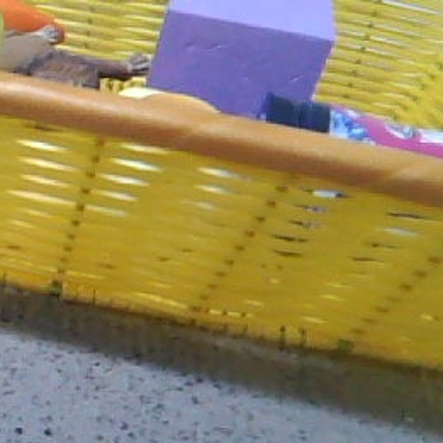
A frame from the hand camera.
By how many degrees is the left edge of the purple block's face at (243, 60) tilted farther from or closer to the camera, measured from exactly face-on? 1 degree farther.
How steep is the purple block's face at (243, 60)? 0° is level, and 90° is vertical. 85 degrees.
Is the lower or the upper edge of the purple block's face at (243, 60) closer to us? Upper.
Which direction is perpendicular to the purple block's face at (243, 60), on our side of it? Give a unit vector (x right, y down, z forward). x=-0.03, y=0.35, z=-0.93
